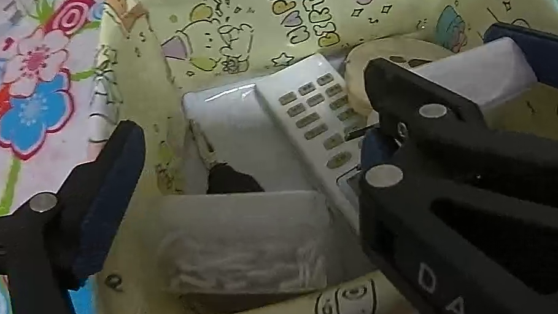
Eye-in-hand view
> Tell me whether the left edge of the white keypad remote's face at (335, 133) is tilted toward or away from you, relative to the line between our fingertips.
away from me
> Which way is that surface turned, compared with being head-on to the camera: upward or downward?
upward
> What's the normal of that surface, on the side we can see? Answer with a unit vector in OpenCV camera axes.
x=-0.12, y=-0.42, z=-0.90
